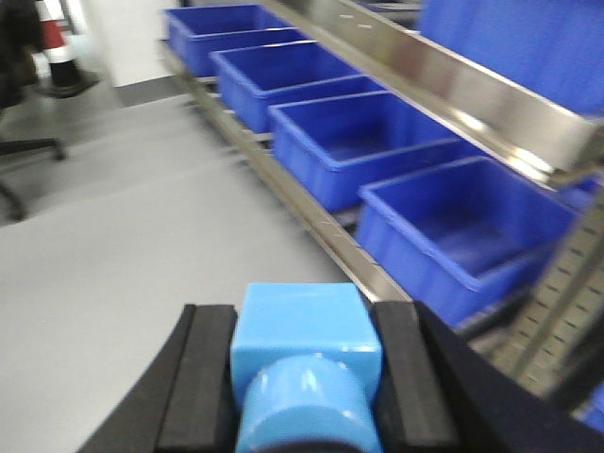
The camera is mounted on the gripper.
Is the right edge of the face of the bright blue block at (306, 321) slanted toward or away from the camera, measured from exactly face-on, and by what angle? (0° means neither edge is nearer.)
away from the camera by 5 degrees
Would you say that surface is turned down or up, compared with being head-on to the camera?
up
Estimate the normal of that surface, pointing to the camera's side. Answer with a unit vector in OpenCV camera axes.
(0.04, -0.93, -0.37)
